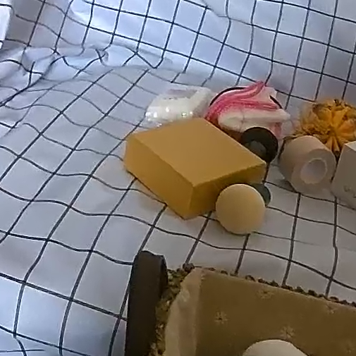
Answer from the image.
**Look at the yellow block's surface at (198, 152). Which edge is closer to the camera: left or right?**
the left edge

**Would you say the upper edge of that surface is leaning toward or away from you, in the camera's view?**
away from me

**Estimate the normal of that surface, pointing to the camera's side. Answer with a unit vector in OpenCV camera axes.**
x=0.16, y=-0.82, z=-0.55

